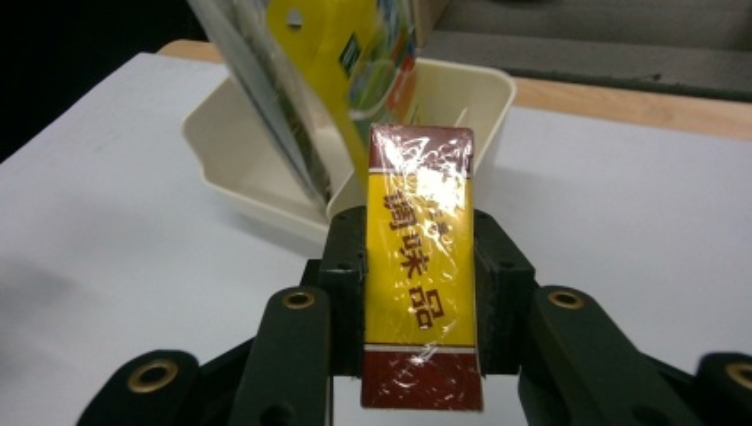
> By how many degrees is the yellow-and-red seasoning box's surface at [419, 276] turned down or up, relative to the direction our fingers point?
up by 31°
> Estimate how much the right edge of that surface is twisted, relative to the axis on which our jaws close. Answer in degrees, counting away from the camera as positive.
-2
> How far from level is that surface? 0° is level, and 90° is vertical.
24°
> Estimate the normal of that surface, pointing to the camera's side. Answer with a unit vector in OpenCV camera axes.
[-0.03, -0.22, -0.97]
